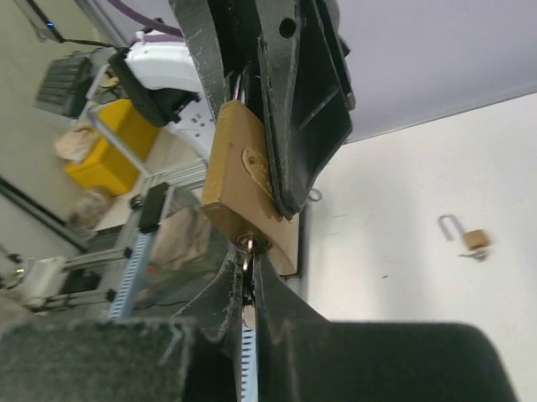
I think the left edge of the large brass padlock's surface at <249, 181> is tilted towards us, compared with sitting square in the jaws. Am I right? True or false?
True.

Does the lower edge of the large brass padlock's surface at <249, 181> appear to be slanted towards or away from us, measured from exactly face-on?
Towards.

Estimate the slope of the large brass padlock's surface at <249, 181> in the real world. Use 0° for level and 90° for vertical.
79 degrees.

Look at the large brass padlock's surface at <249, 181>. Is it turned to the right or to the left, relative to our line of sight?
Right.

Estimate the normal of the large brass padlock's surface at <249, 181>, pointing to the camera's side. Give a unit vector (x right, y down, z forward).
(0.80, -0.29, -0.53)

